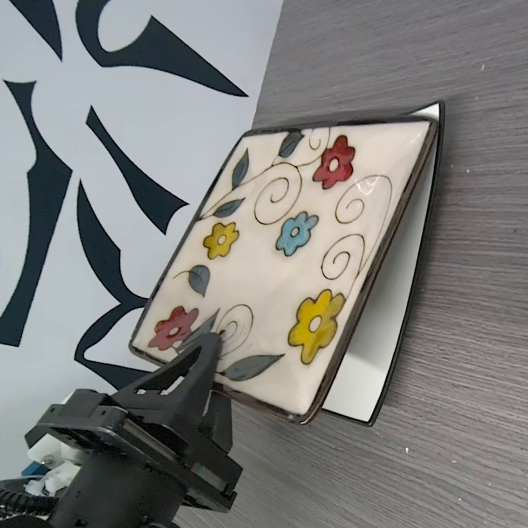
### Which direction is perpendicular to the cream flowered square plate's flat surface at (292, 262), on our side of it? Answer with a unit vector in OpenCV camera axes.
[-0.64, -0.53, -0.56]

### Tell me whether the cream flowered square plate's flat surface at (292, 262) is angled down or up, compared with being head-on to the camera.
up

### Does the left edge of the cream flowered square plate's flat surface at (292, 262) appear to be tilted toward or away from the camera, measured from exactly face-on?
away

